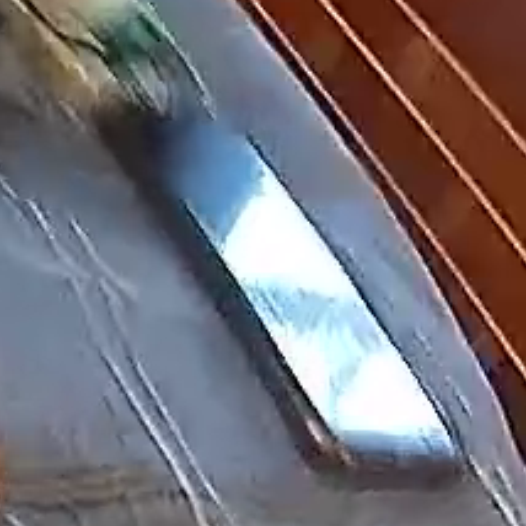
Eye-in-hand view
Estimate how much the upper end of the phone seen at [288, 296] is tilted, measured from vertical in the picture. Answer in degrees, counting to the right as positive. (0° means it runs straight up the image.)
-34
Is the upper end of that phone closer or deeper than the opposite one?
Deeper.
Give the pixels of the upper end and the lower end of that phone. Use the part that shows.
[143, 96] and [419, 505]
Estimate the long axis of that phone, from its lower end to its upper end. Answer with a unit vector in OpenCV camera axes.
(-0.53, -0.69, 0.49)
